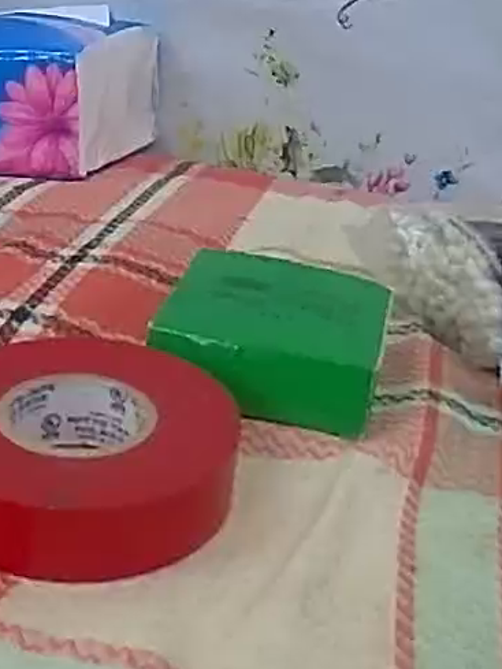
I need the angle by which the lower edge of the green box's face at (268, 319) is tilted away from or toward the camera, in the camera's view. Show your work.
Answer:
Normal (right, down, forward): x=0.11, y=-0.89, z=-0.44
Result: Toward by 65°.
